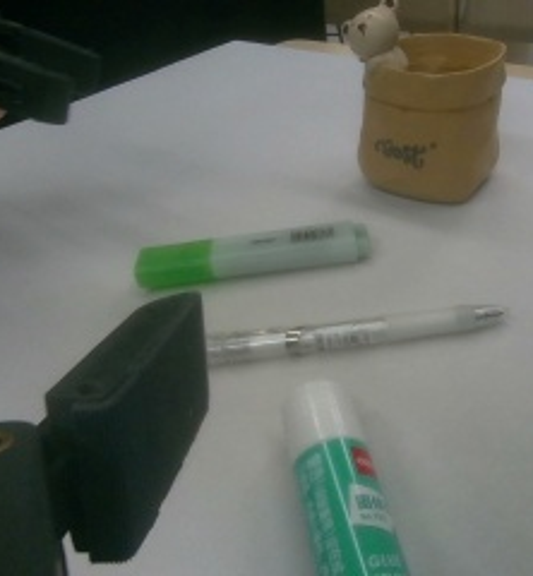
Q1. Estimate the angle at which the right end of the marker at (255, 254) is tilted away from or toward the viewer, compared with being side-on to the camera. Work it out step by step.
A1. Ends: right (368, 238); left (134, 272)
Axis, left to right (right, down, forward): (0.99, -0.15, -0.09)
Result: Toward by 6 deg.

